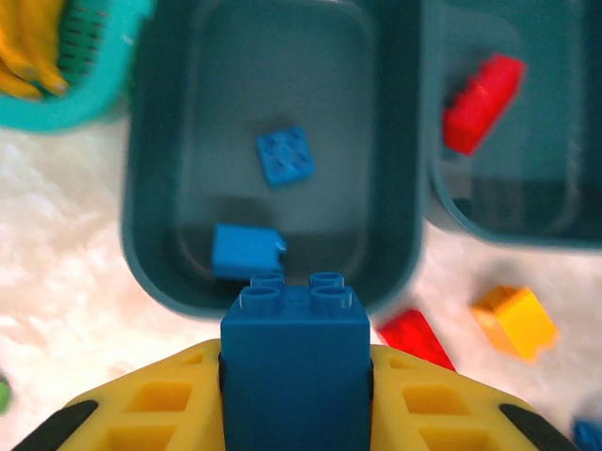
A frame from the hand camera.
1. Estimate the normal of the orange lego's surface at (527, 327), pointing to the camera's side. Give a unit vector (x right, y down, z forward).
(0.10, -0.06, -0.99)
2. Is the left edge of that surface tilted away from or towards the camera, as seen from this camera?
towards
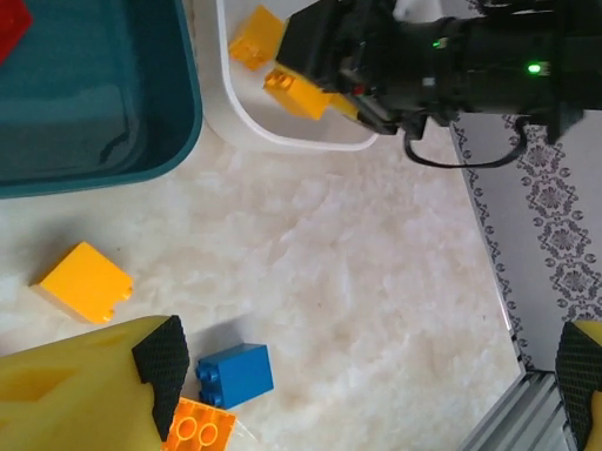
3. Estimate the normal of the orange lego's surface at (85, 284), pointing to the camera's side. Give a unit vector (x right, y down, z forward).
(0.58, -0.13, -0.81)
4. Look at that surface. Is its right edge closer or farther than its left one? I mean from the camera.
farther
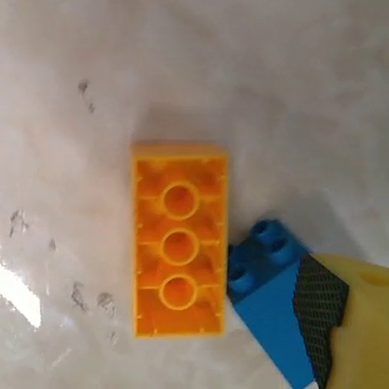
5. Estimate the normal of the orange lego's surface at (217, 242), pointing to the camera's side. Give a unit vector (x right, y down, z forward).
(0.15, 0.26, -0.95)
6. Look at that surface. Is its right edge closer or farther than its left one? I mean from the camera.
farther
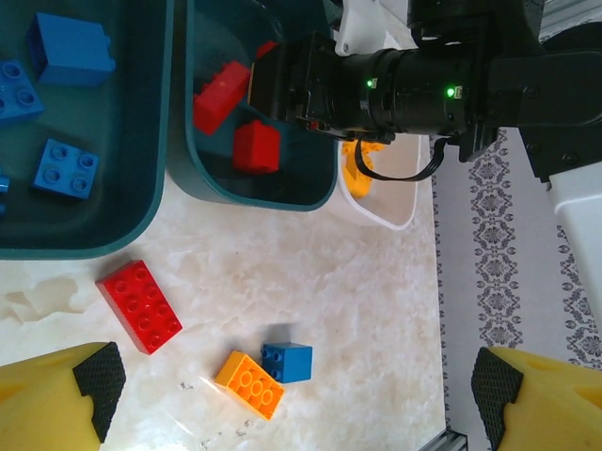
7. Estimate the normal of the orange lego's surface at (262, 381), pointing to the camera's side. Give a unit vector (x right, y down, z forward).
(0.69, -0.05, -0.72)
